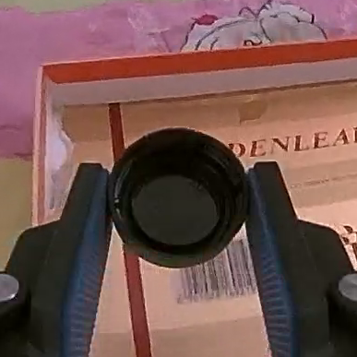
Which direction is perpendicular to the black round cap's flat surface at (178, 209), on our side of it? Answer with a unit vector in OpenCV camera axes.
(0.01, -0.08, -1.00)
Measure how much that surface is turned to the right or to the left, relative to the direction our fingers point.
0°
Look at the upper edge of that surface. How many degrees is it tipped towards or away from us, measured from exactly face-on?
Away by 1°
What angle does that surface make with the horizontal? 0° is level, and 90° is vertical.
32°
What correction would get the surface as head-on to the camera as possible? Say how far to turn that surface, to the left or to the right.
Turn it left by 1°
